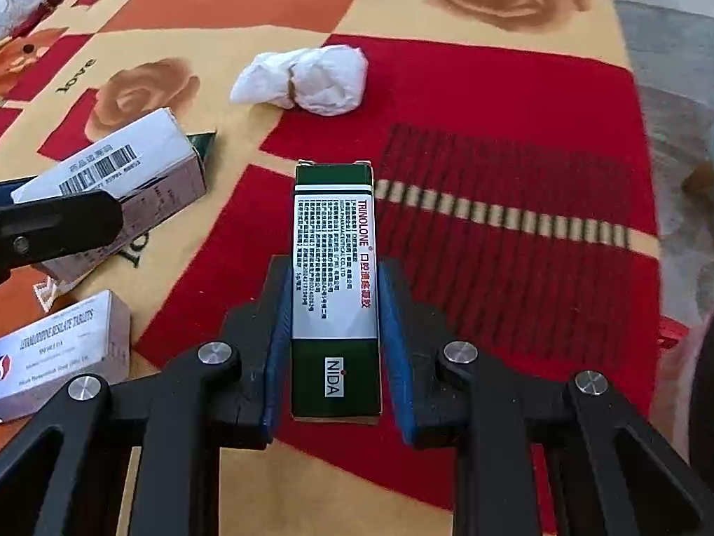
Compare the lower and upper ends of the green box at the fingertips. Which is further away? The upper end.
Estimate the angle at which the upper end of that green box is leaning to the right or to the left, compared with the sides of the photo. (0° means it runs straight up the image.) 0 degrees.
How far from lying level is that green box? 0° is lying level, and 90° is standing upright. 10 degrees.
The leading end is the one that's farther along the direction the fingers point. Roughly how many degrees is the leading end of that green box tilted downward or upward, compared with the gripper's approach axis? Upward by 46 degrees.
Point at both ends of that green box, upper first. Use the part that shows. <336, 161> and <335, 422>
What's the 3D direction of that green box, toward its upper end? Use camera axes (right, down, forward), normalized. (-0.02, -0.96, 0.27)
